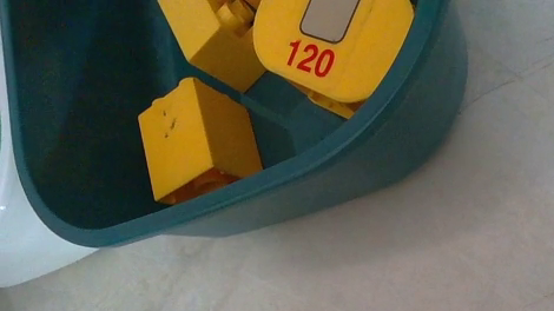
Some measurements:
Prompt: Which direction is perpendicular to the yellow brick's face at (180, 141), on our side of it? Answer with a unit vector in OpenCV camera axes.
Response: [-0.57, -0.27, -0.78]

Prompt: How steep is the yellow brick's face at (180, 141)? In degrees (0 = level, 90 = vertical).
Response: 2°

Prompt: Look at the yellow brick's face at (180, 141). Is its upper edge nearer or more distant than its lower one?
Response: more distant

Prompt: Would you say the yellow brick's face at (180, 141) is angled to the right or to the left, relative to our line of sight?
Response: to the left

